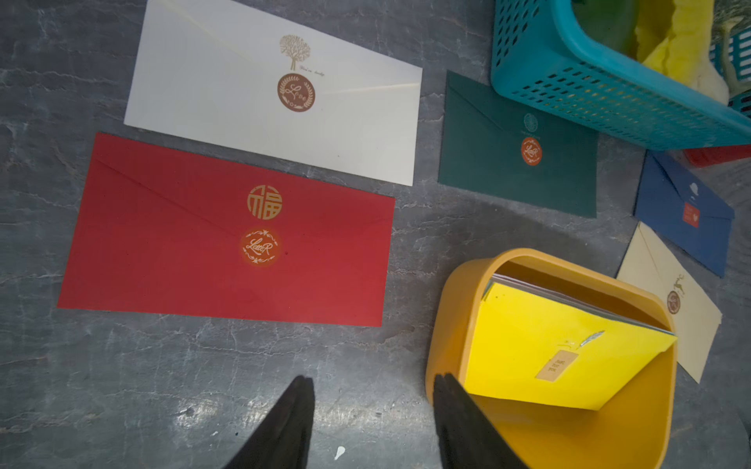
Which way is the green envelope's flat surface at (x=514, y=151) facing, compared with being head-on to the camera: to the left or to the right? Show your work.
Normal (right, down, forward): (0.32, -0.05, -0.95)
Result: to the right
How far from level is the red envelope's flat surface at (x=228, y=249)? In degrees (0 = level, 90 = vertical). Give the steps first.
Normal (right, down, forward): (0.32, -0.04, -0.95)
Up: (0.31, -0.04, -0.95)
Result: 0 degrees
